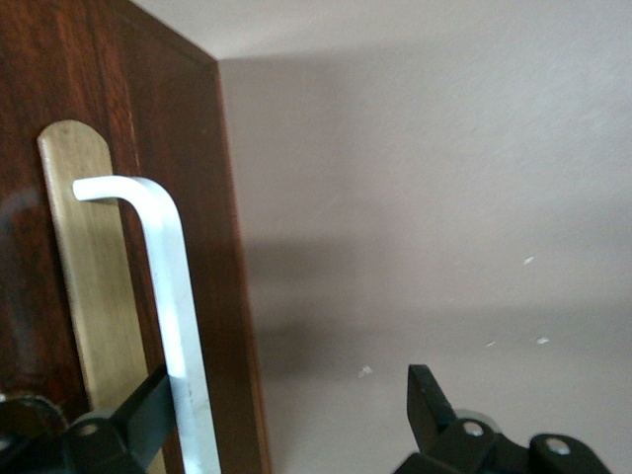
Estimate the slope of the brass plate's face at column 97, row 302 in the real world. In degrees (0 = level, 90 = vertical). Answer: 90°.
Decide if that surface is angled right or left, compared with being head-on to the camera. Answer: Right.
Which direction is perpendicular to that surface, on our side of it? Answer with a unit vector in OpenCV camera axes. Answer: x=0.96, y=-0.09, z=-0.26
